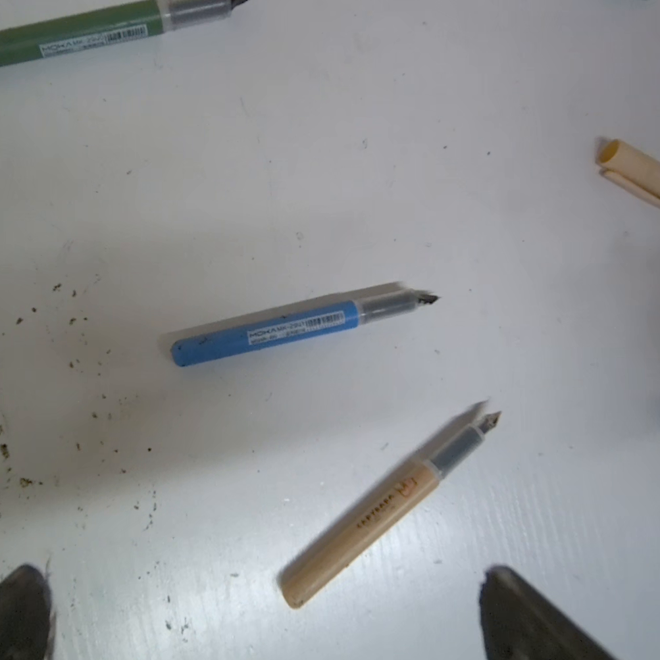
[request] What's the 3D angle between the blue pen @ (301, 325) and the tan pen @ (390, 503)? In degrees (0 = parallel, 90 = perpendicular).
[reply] 20°
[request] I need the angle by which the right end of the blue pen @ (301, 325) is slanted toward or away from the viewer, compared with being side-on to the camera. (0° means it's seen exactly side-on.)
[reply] 19° away
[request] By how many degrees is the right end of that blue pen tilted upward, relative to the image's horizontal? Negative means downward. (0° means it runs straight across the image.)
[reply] 14
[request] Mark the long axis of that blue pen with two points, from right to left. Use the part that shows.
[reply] (436, 292) and (172, 356)
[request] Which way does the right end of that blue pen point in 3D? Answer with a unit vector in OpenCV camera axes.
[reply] (0.91, -0.21, 0.35)
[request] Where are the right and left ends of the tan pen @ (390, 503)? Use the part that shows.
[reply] (497, 411) and (283, 595)
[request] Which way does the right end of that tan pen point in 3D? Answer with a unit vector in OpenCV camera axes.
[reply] (0.78, -0.54, 0.32)
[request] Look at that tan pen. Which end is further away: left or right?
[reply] right
